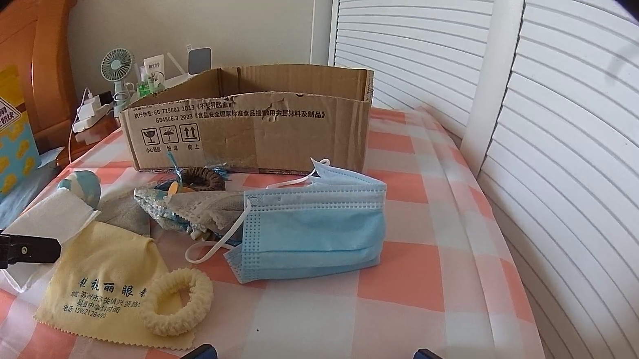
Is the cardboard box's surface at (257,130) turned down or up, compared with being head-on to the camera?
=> down
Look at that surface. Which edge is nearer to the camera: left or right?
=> the right edge
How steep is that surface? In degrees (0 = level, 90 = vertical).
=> 90 degrees
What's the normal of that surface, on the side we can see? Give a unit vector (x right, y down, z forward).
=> [-0.13, 0.49, -0.86]
